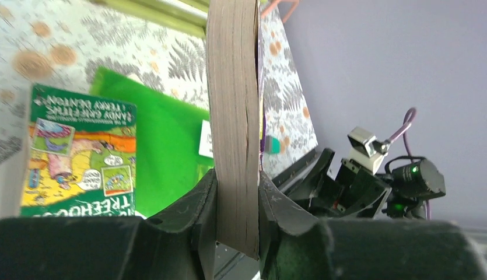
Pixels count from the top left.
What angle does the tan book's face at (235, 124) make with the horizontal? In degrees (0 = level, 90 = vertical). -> 64°
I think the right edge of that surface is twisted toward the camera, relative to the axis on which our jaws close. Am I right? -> yes
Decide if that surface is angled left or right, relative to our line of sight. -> left
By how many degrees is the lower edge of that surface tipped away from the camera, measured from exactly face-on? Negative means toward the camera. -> 5
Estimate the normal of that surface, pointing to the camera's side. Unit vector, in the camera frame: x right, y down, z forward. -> (-0.24, 0.13, -0.96)
